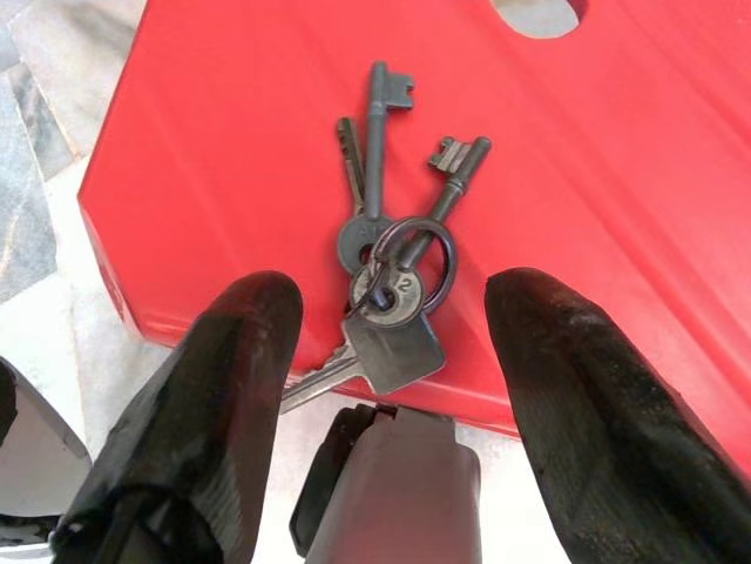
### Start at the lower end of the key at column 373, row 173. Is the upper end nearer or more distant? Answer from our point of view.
more distant

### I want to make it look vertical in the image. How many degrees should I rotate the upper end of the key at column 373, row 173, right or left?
turn it 10° left

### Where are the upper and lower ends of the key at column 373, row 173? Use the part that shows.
column 392, row 64 and column 356, row 274

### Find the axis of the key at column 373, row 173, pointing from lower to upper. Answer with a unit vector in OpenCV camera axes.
(0.14, -0.91, 0.38)

